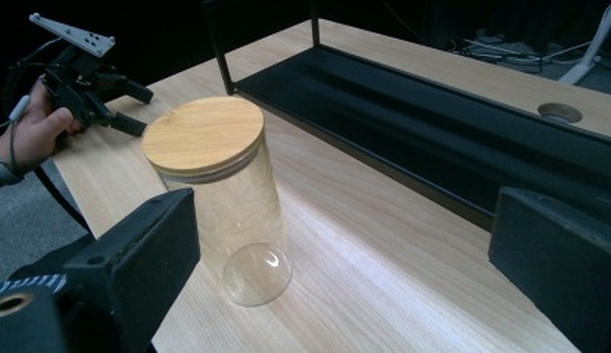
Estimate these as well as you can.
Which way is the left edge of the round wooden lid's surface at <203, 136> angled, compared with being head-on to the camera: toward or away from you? Away
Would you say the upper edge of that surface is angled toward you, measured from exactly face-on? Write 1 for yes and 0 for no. 0
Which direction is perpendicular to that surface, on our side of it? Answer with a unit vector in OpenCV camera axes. x=-0.09, y=-0.71, z=-0.70
